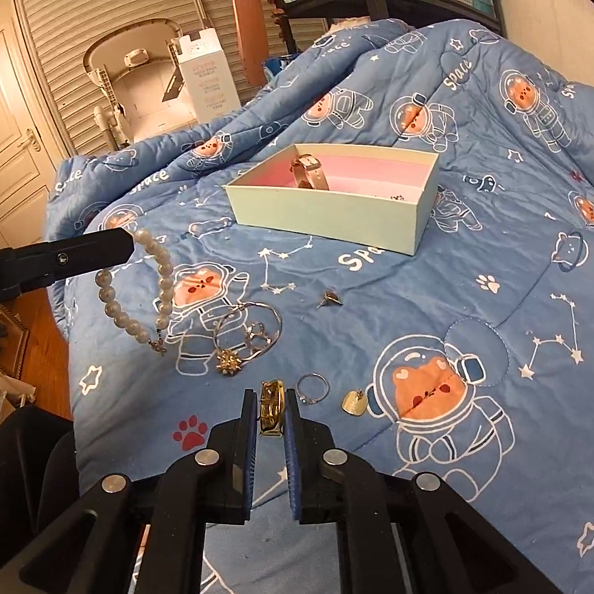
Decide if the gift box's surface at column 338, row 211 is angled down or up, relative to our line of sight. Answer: Down
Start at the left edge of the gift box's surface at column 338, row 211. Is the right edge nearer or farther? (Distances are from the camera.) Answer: Nearer
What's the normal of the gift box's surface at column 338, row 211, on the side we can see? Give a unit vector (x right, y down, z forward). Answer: [-0.50, 0.64, -0.58]
